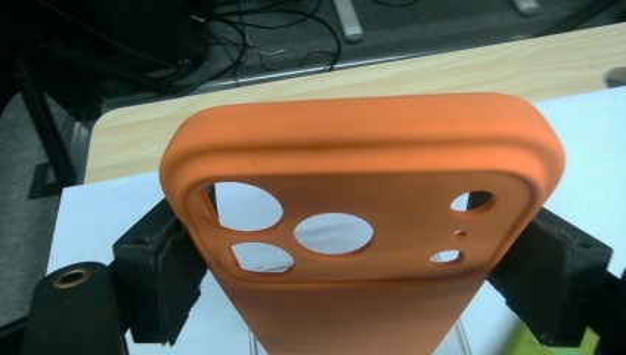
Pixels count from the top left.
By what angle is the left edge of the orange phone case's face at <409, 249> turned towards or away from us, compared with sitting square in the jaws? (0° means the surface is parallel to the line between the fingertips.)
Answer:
1° away from us
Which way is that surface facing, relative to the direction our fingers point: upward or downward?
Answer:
Downward
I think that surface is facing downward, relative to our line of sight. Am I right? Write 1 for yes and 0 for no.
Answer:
1
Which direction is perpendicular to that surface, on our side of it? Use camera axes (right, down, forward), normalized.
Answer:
x=-0.02, y=0.68, z=-0.73
